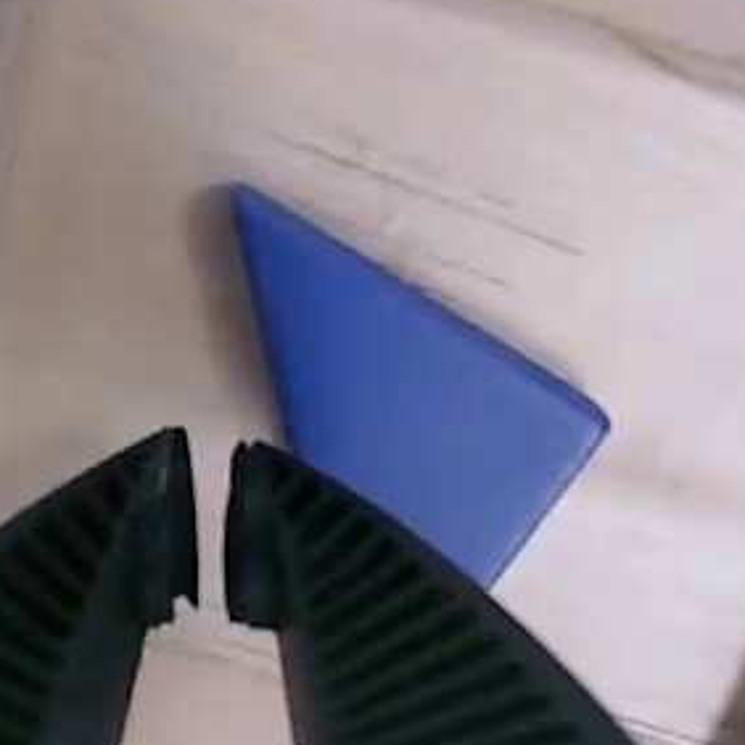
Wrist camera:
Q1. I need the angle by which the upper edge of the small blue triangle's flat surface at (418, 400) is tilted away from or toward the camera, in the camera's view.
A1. 19 deg toward the camera.

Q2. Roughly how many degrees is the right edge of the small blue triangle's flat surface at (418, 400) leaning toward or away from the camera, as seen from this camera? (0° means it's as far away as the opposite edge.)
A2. 6 deg away from the camera.

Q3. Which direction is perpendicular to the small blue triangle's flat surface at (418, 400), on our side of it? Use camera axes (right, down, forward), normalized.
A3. x=0.07, y=0.30, z=-0.95

